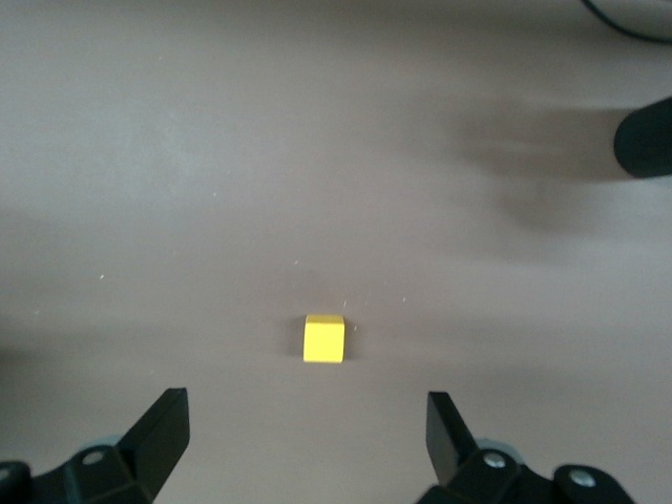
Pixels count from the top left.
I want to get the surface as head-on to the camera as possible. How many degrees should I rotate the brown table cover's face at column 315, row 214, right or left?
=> turn it right by 3°
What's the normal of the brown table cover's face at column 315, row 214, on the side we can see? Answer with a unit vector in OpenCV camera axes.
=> [0.00, 0.07, -1.00]
